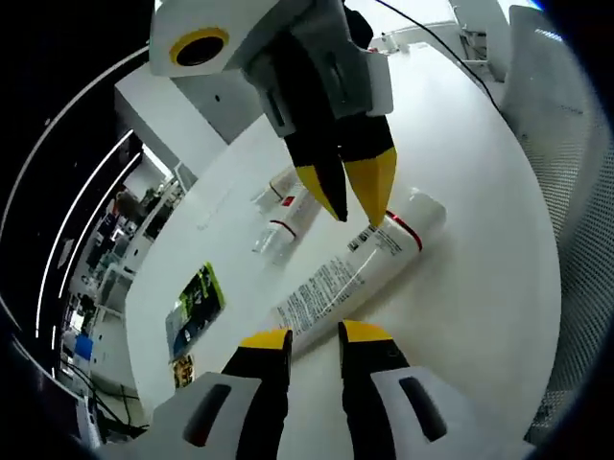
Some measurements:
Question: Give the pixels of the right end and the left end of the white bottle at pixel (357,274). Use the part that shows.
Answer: (436,199) and (268,339)

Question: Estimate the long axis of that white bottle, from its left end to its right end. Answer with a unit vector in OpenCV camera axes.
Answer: [0.74, -0.66, -0.12]

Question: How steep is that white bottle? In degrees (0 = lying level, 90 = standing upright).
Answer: 4°

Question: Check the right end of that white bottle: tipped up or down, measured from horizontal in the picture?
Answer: up

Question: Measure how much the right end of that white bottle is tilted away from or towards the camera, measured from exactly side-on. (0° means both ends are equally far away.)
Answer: 6° towards the camera

